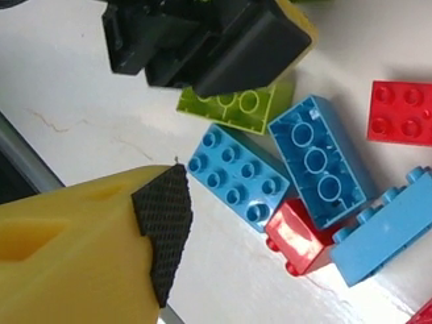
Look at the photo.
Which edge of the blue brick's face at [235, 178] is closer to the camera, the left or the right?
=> Right.
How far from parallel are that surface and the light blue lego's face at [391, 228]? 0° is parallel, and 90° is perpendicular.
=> 3°.
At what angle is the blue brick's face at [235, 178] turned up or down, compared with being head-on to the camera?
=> Up by 1°.
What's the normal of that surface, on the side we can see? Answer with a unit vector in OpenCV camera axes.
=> x=-0.60, y=-0.04, z=-0.80
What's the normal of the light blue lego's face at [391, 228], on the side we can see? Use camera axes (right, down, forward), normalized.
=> x=-0.58, y=0.00, z=-0.82
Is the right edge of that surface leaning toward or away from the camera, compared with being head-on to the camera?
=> Toward.
